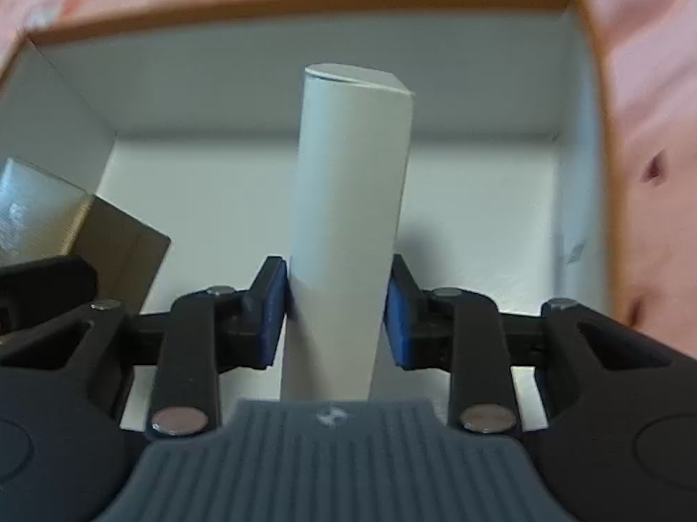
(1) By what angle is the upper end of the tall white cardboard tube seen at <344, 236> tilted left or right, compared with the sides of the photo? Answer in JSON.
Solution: {"direction": "right", "degrees": 6}
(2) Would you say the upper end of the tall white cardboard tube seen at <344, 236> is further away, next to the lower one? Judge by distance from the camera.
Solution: No.
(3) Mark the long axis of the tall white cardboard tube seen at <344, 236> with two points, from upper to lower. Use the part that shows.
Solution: <362, 66> and <324, 404>
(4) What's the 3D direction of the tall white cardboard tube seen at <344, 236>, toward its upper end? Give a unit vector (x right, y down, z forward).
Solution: x=0.11, y=-0.94, z=-0.31
